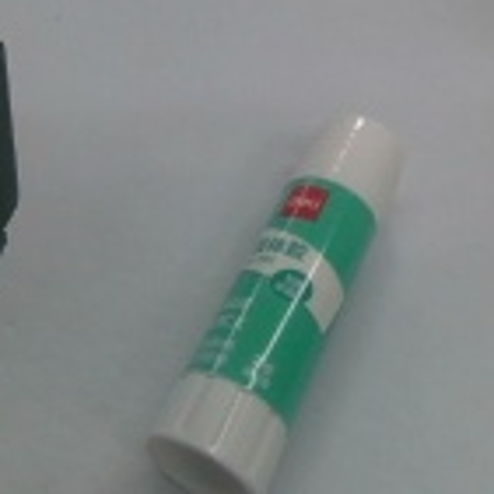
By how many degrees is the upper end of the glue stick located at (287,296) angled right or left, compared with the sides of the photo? Right by 26°
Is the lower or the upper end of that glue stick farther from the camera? Upper
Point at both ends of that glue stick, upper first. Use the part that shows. (372,122) and (191,490)
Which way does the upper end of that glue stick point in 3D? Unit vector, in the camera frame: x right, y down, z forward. [0.43, -0.74, 0.52]
